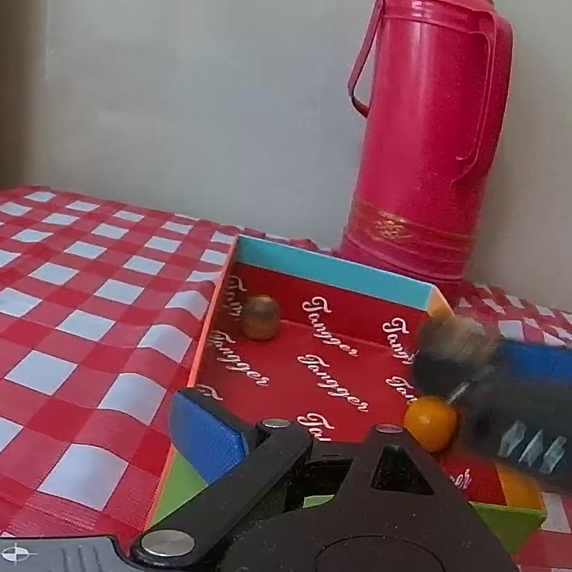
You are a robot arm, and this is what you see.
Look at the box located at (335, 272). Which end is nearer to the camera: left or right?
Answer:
The left end
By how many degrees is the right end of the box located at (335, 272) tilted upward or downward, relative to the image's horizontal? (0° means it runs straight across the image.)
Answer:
15 degrees downward
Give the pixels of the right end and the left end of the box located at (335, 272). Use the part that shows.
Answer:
(432, 299) and (236, 247)
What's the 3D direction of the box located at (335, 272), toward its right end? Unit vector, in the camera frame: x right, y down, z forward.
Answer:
(0.97, 0.24, 0.08)
